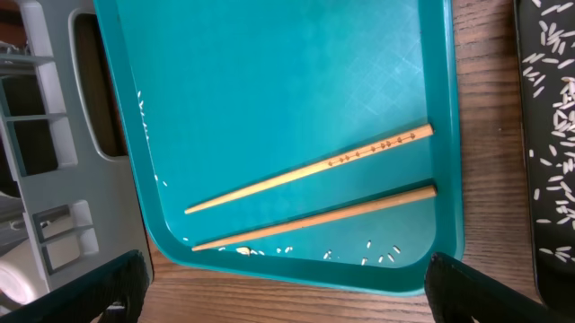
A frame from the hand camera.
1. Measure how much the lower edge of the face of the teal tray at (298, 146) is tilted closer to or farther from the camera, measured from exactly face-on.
Farther from the camera by 10 degrees.
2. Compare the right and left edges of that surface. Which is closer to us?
The right edge.
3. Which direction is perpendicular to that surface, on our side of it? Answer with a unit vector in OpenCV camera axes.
x=-0.44, y=0.20, z=-0.87
